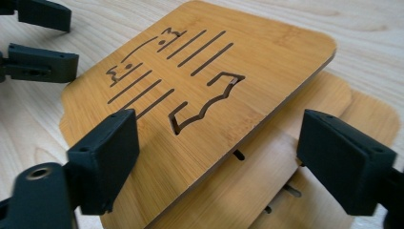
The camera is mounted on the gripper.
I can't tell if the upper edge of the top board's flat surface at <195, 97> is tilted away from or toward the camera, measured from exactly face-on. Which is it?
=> away from the camera
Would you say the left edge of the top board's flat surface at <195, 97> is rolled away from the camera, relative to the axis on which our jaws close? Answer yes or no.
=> yes
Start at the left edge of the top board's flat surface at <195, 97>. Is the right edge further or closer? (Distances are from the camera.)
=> closer
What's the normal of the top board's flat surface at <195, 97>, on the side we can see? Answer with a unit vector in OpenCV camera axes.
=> x=-0.25, y=-0.54, z=-0.81
